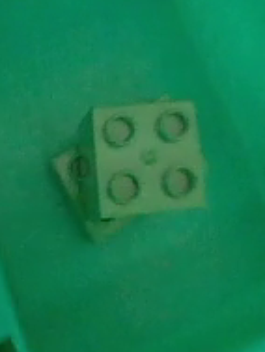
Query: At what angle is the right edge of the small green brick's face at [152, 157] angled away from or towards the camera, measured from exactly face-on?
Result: Away by 6 degrees.
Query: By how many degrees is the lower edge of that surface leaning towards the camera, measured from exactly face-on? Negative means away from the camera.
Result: -7
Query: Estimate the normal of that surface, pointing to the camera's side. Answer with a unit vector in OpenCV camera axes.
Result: x=0.08, y=0.15, z=-0.99
